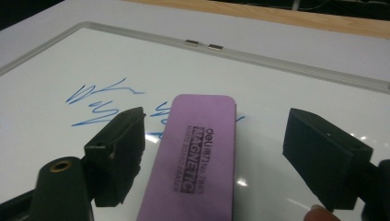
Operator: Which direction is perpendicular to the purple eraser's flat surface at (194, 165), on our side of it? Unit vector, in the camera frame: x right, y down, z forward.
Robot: (-0.09, -0.64, -0.76)
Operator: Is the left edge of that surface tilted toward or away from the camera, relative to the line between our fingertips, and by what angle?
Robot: Away by 6°
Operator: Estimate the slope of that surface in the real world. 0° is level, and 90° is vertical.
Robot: 0°
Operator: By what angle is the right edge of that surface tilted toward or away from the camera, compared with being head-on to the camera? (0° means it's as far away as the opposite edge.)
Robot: Toward by 6°
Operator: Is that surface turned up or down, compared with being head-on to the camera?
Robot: Up
